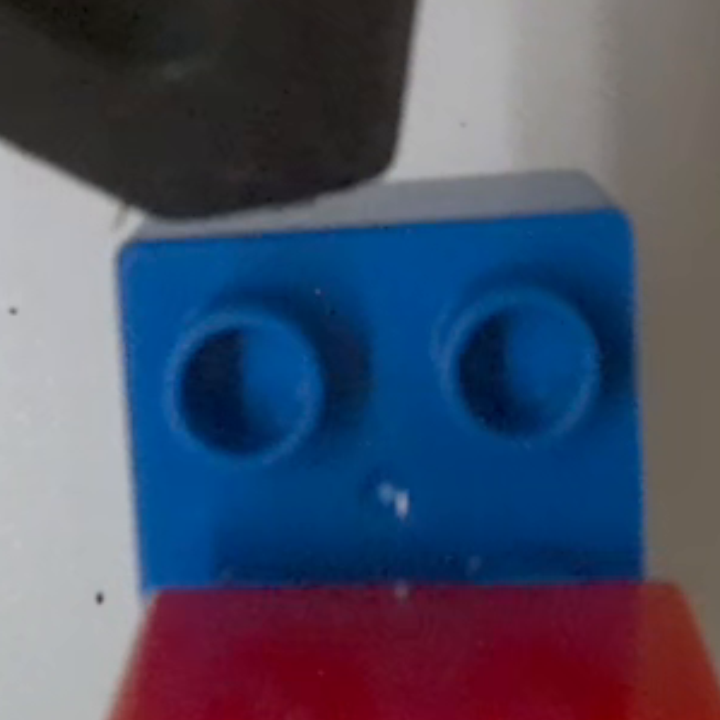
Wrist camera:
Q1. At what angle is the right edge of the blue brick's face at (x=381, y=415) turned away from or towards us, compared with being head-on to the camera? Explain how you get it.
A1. Normal (right, down, forward): x=0.02, y=0.15, z=-0.99
Result: 2 deg away from us

